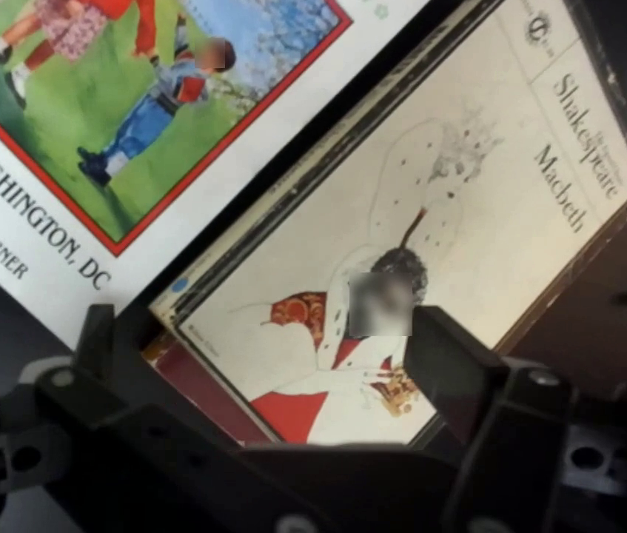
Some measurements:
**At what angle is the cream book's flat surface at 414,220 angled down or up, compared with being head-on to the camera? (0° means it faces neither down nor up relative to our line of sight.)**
8° down

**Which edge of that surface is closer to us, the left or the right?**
Left

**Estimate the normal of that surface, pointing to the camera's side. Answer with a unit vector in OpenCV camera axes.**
[0.54, 0.17, -0.82]

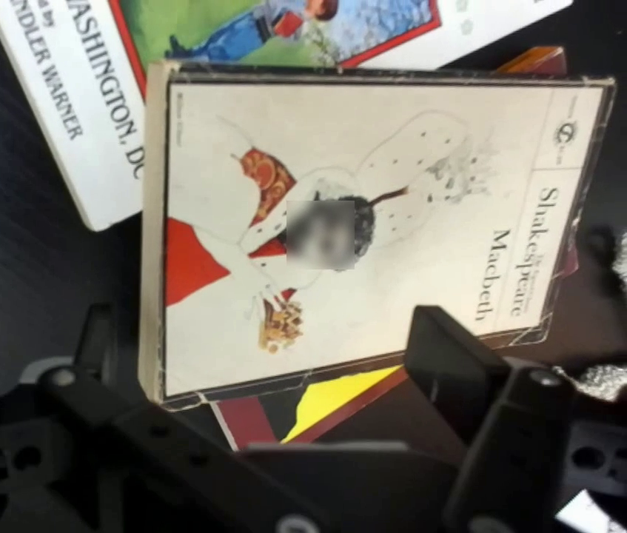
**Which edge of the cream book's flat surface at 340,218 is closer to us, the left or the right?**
Left

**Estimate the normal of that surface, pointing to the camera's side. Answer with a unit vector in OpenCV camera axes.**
[0.57, 0.32, -0.75]

